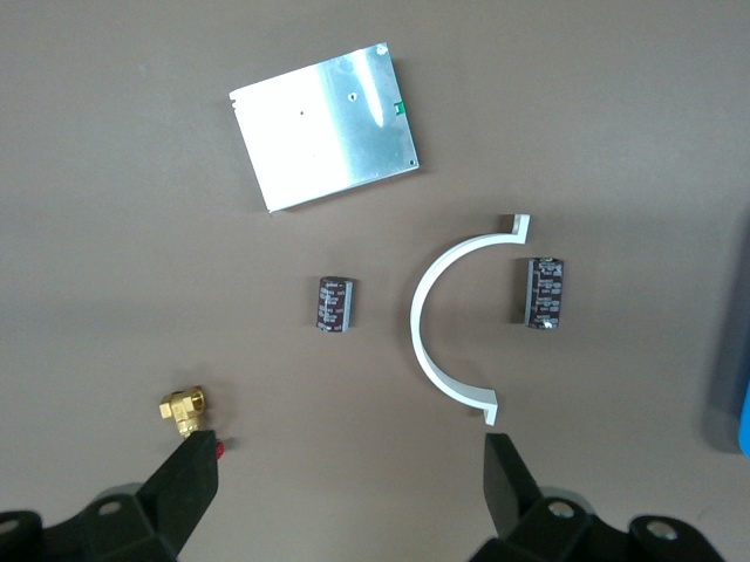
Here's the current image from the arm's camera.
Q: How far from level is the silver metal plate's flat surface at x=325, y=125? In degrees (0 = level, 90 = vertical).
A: 1 degree
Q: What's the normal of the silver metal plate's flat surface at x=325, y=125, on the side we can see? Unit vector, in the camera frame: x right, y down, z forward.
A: [-0.01, 0.23, -0.97]
